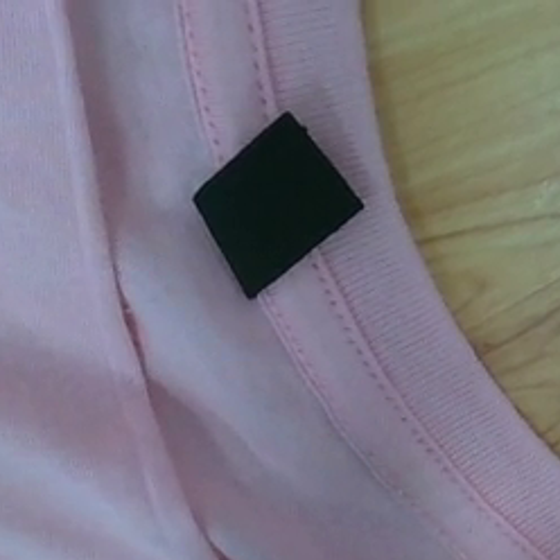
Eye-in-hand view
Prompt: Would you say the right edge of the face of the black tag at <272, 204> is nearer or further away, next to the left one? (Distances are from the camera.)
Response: Nearer

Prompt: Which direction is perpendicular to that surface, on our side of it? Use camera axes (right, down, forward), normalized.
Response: x=-0.19, y=0.23, z=-0.95

